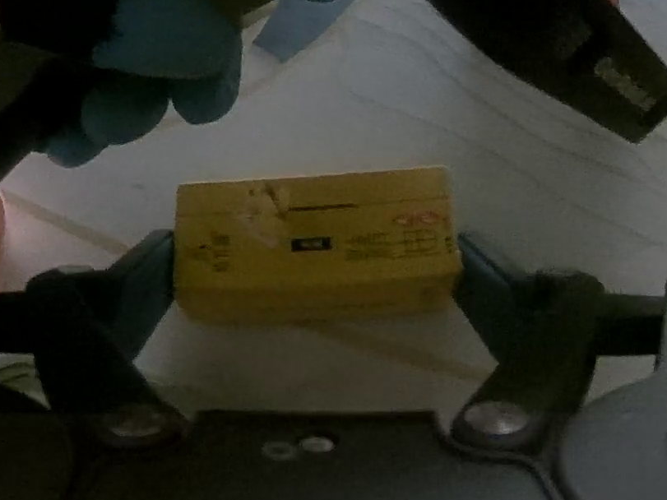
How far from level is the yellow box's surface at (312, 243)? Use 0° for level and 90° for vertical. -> 0 degrees
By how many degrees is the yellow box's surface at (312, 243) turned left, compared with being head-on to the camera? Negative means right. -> 5
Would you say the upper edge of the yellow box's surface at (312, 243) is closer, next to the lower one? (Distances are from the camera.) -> no
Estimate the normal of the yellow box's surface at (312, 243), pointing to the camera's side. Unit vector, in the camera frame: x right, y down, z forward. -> (-0.05, -0.35, -0.94)
